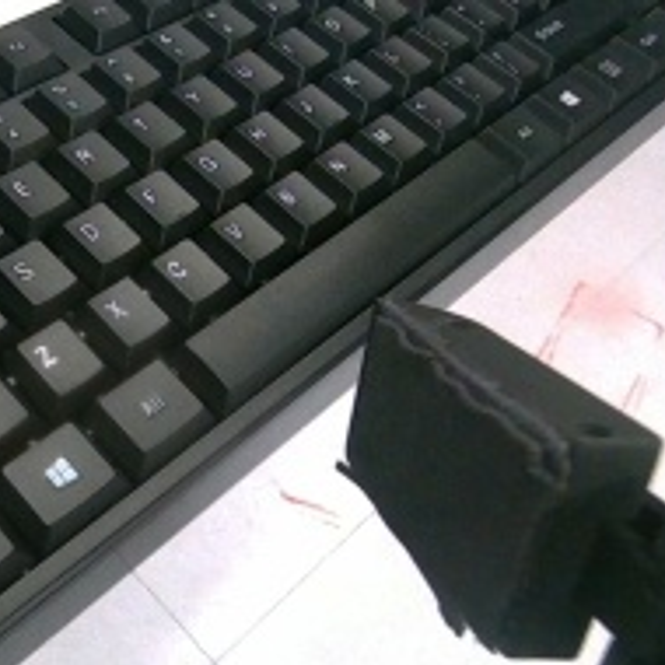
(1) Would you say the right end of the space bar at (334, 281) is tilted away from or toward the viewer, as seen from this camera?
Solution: away
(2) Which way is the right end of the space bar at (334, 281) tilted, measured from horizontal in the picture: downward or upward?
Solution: up
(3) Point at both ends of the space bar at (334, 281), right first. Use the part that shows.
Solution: (501, 155) and (192, 388)
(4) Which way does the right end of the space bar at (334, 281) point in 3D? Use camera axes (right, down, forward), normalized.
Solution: (0.57, -0.47, 0.67)
